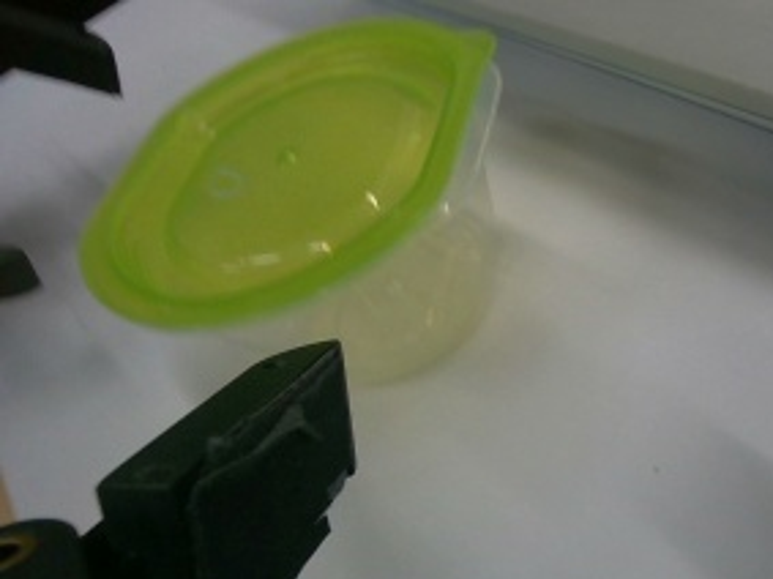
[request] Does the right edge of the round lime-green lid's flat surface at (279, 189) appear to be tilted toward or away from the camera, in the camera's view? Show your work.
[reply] Normal (right, down, forward): [-0.45, -0.55, -0.71]
Result: toward
